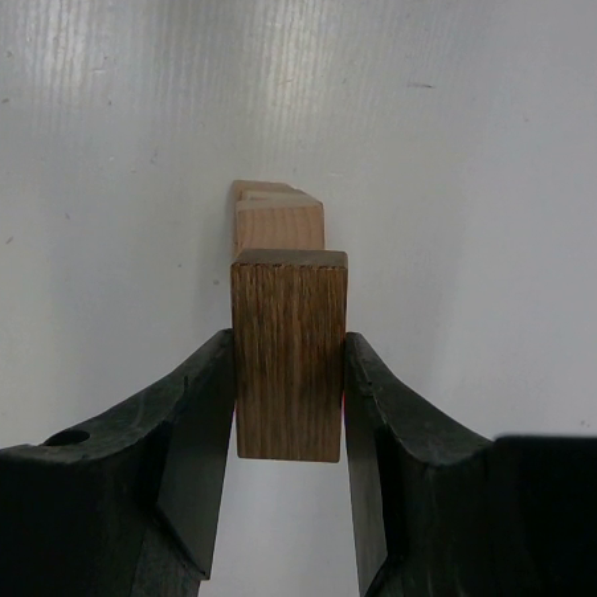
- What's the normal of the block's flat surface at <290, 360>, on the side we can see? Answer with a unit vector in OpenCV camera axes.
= [-0.08, 0.37, -0.93]
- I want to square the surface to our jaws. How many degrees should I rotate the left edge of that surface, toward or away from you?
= turn it 3° toward me
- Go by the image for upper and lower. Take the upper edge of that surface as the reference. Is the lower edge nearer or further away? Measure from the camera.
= further away
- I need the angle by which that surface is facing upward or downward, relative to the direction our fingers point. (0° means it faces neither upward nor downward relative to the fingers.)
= 31° up
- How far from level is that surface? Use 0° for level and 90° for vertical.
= 13°
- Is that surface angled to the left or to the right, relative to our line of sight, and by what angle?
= 6° left
